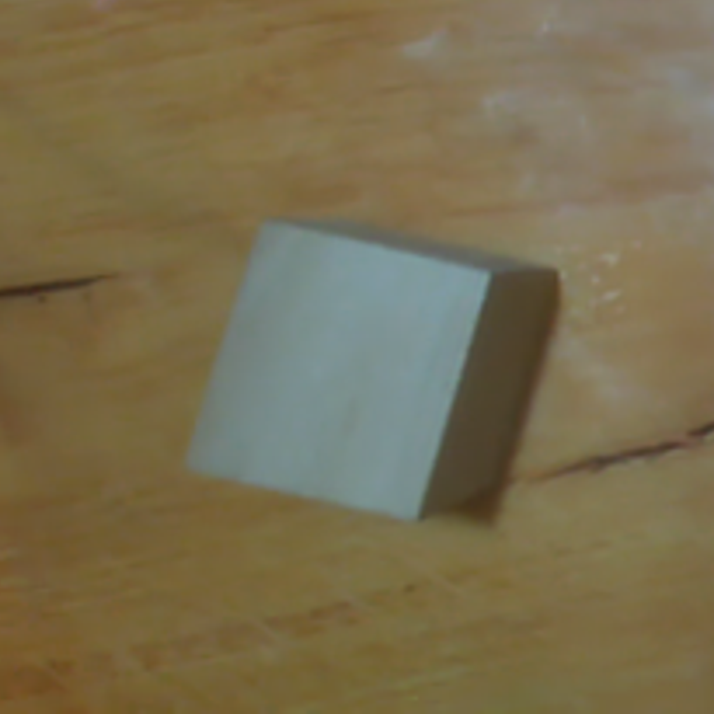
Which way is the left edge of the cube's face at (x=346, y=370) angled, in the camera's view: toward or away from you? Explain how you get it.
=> Normal (right, down, forward): (-0.39, 0.07, -0.92)
Result: away from me
